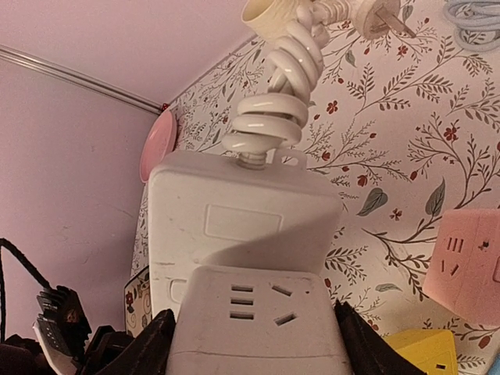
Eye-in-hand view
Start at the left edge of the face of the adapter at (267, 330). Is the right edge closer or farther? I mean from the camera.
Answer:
farther
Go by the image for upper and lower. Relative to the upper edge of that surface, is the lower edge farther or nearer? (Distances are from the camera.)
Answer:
nearer
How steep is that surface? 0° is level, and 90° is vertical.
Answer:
68°
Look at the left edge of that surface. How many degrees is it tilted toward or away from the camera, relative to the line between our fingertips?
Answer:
toward by 7°
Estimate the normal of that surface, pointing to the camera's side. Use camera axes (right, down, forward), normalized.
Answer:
[0.10, -0.93, -0.36]
